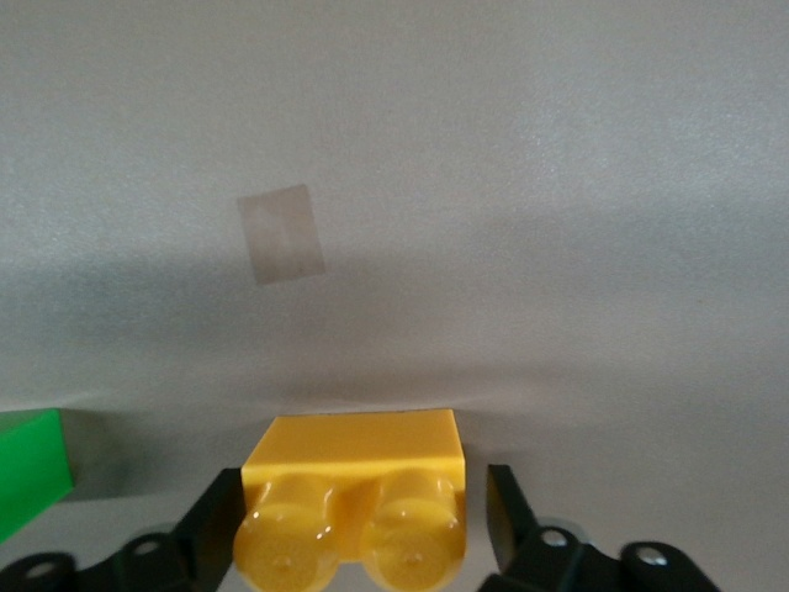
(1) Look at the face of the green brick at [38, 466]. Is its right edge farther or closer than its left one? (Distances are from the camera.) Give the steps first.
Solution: Normal (right, down, forward): [0.99, -0.13, -0.01]
Result: farther
